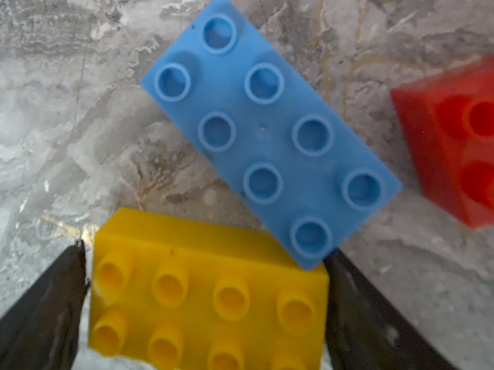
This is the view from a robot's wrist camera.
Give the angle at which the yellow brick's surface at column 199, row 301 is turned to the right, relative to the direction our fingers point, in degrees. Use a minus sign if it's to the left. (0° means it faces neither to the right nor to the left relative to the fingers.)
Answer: -9
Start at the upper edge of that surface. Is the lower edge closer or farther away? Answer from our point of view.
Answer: Farther away
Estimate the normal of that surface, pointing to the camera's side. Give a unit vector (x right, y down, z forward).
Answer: [-0.01, 0.26, -0.96]
